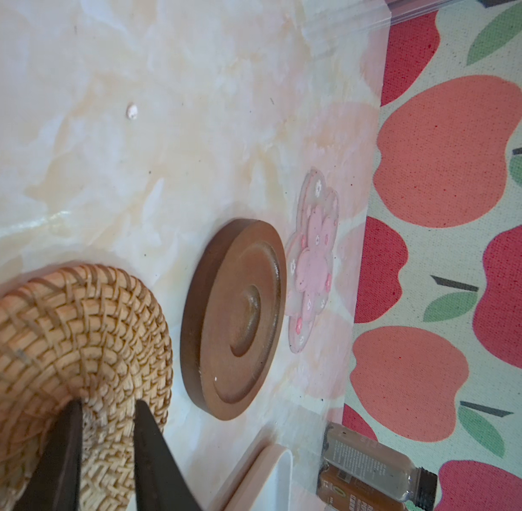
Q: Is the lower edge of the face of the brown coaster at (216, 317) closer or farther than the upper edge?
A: farther
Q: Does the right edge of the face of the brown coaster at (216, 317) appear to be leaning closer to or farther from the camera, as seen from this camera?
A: farther
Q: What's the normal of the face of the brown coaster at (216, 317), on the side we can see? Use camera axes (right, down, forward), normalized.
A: [0.93, 0.15, -0.34]
